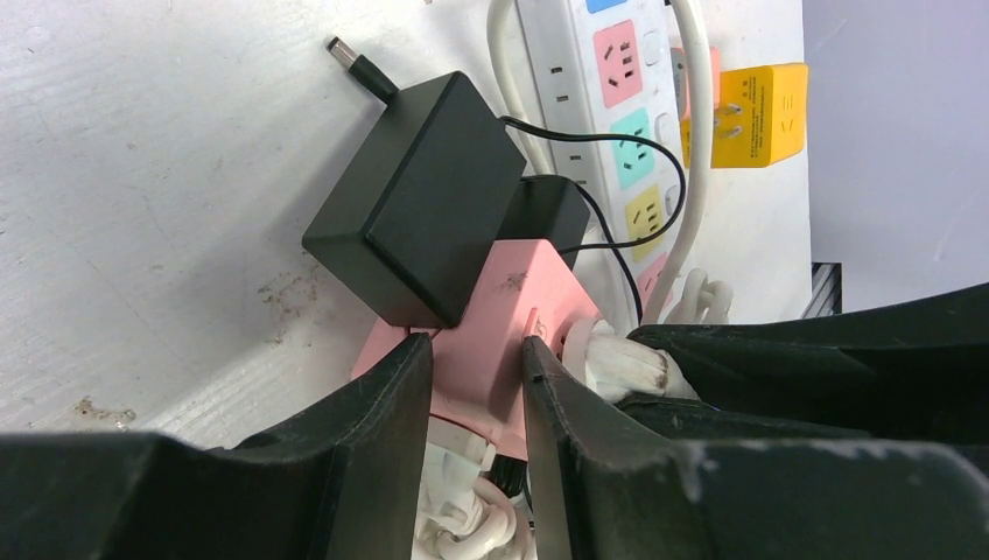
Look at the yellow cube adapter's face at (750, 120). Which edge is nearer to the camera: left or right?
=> right
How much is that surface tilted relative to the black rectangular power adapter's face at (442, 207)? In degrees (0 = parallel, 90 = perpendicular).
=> 86 degrees
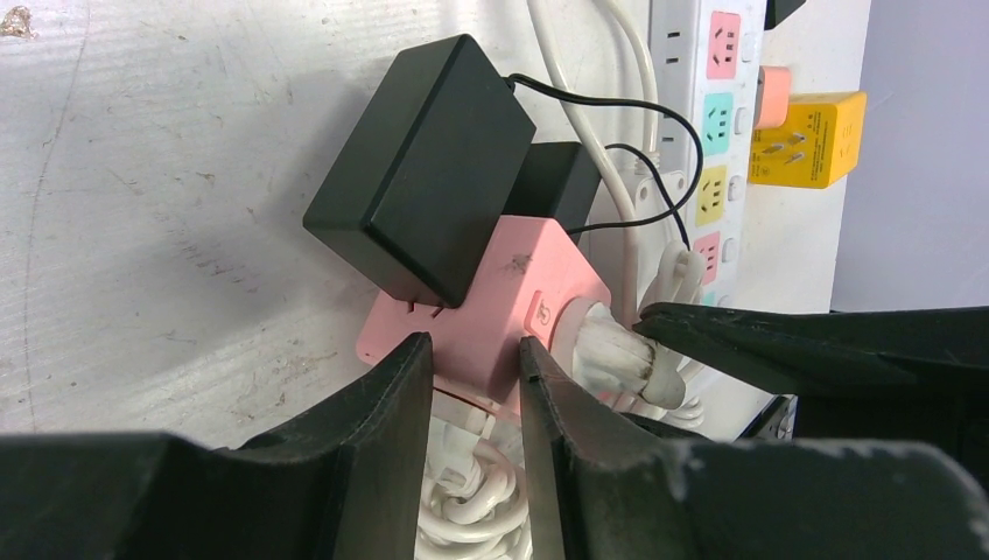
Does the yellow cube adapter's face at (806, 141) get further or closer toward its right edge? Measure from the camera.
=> closer
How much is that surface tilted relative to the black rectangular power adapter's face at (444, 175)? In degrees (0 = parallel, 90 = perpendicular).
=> 87 degrees
